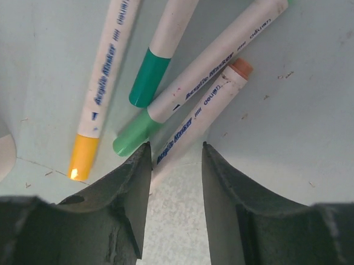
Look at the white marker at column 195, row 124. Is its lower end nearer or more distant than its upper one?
more distant
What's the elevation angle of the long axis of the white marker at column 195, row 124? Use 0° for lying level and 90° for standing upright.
5 degrees
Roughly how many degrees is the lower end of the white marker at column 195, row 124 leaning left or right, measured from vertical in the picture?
40 degrees left
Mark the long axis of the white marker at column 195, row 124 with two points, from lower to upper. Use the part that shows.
column 144, row 185 and column 247, row 62
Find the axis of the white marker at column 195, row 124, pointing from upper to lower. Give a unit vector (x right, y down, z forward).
[-0.58, 0.71, 0.40]
